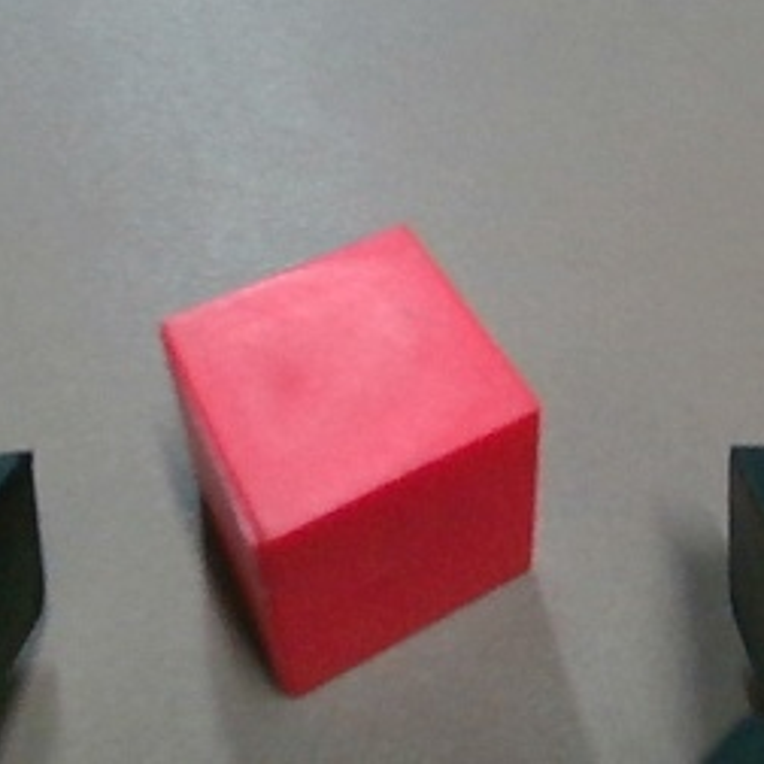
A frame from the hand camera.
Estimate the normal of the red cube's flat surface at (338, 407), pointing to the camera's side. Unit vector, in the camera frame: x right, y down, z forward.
(-0.04, -0.58, -0.82)
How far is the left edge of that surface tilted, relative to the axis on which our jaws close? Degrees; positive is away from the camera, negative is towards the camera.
-1
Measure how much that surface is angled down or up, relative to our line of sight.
34° up
